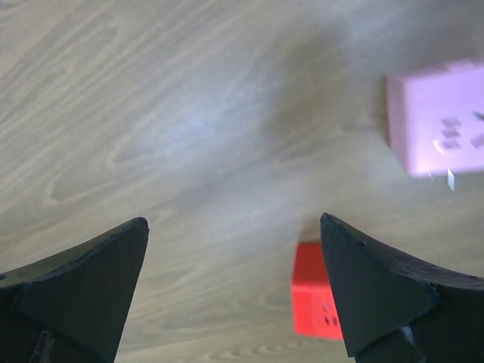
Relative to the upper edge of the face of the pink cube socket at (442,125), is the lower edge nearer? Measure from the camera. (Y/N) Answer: N
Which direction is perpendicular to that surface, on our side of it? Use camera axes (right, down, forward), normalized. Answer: (-0.27, 0.36, -0.89)
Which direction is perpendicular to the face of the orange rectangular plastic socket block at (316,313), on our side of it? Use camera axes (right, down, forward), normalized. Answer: (-0.24, 0.37, -0.90)
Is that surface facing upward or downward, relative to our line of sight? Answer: Downward
